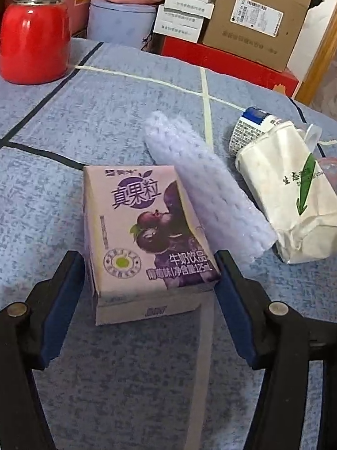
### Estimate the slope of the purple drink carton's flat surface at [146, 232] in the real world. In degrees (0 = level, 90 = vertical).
3 degrees.

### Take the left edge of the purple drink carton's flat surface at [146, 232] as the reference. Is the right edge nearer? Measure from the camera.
Nope.

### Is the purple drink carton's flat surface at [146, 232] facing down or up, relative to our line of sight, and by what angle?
35 degrees up.

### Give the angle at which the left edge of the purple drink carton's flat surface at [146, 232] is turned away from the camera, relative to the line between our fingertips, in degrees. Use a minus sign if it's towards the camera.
-8

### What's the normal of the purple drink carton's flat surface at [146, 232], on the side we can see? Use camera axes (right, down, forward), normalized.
x=0.21, y=-0.59, z=-0.78

